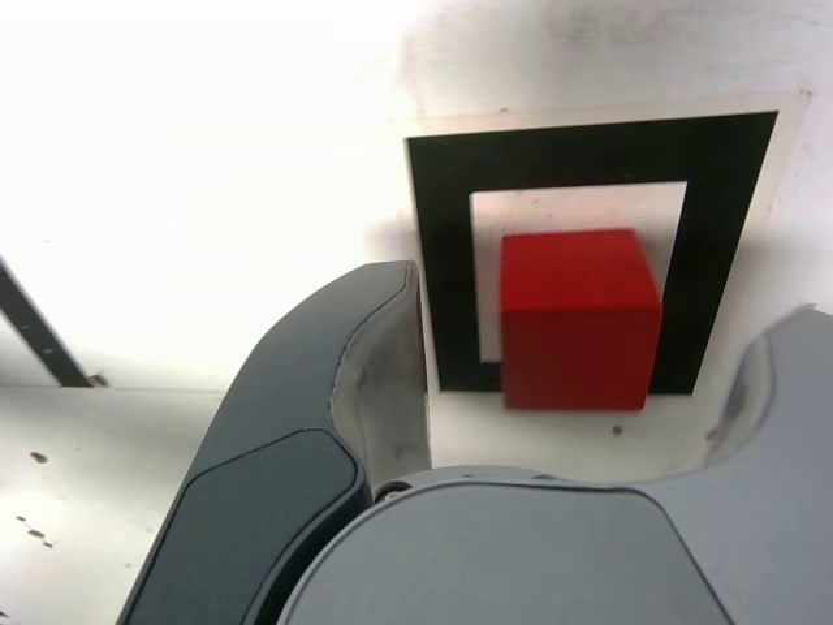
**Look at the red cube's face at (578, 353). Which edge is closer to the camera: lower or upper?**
upper

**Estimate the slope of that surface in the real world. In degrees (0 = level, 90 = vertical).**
4°

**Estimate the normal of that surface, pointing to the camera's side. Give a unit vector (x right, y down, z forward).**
(-0.15, 0.56, -0.81)

